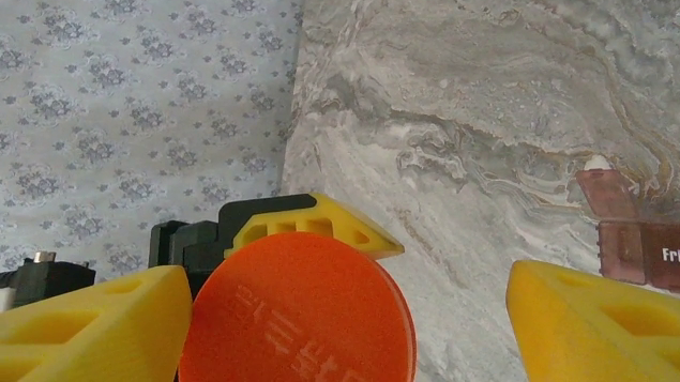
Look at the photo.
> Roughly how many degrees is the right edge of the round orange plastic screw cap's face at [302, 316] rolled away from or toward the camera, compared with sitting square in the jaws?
Toward by 10°
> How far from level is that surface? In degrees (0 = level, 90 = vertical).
45°
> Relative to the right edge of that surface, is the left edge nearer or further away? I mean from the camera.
Further away
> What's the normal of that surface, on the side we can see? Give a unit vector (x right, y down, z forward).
(-0.20, -0.22, -0.96)
